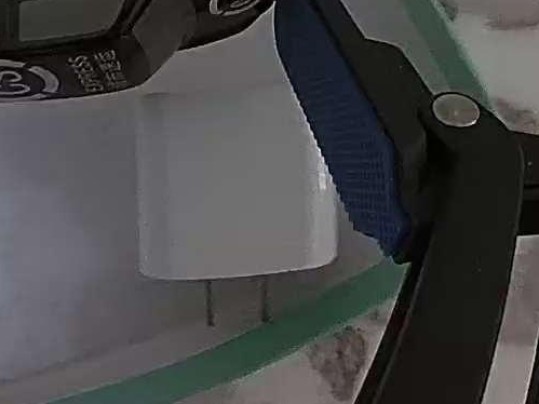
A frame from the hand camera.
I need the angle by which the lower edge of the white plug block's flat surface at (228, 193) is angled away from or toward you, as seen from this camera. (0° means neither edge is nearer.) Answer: away from me by 10°
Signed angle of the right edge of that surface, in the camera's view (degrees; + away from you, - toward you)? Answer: 3
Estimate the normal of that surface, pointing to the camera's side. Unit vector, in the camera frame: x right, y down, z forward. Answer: [0.12, 0.19, -0.98]
